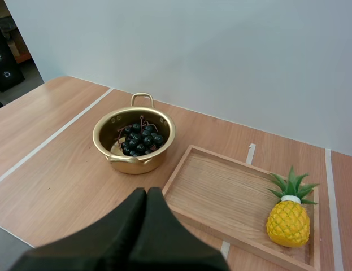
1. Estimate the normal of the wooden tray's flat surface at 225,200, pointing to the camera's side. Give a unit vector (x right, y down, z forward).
x=0.03, y=-0.73, z=-0.68
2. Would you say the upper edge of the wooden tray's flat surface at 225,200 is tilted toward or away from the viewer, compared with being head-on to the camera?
away from the viewer
